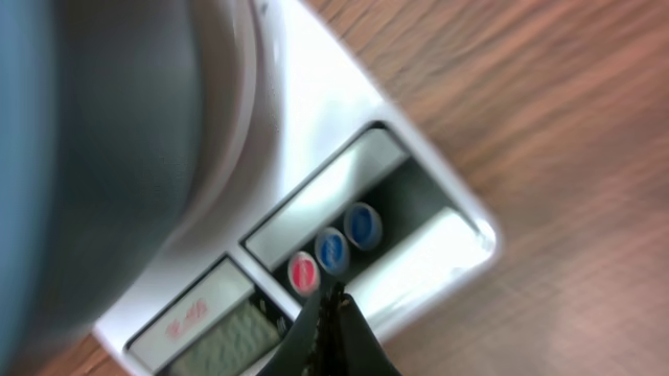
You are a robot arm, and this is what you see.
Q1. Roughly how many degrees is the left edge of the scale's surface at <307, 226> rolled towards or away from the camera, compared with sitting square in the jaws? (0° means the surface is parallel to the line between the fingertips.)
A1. away by 7°

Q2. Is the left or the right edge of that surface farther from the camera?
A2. left

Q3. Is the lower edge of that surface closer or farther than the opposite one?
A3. farther

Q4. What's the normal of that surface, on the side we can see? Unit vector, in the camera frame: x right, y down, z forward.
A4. x=-0.13, y=0.19, z=-0.97

